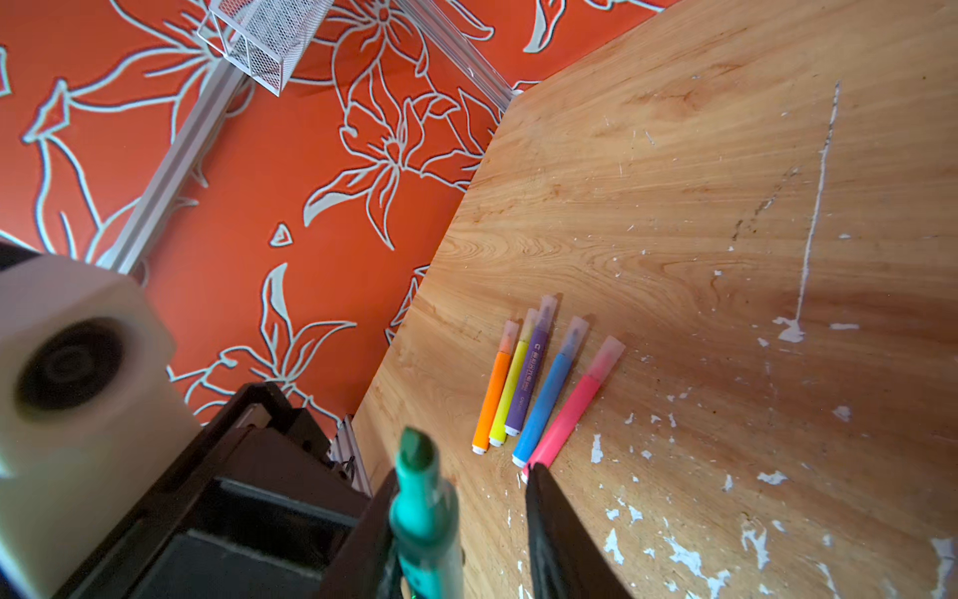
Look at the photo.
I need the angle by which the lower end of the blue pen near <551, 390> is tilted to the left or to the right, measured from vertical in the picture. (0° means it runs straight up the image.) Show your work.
Ends: lower <517, 465>; upper <583, 318>
Result: 24 deg left
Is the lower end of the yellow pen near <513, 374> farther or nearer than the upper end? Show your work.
Ends: lower <492, 445>; upper <533, 308>
Axis, upper to lower (right, down, forward): (-0.34, 0.89, -0.29)
Result: nearer
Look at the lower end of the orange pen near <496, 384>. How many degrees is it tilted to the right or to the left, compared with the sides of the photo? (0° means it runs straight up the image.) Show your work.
Ends: lower <476, 453>; upper <513, 321>
Result: 16 deg left
